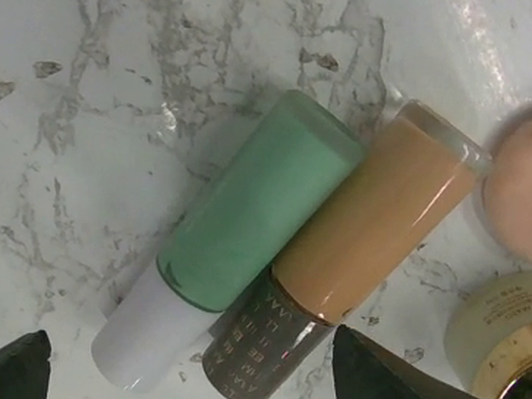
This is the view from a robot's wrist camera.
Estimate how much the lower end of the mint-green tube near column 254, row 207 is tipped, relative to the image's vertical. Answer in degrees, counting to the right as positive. -39
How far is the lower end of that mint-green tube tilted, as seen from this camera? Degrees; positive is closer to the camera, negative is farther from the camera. -14
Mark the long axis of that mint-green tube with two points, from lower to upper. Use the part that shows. column 181, row 296 and column 331, row 114
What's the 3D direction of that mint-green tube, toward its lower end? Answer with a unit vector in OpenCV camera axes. (-0.62, 0.75, 0.21)
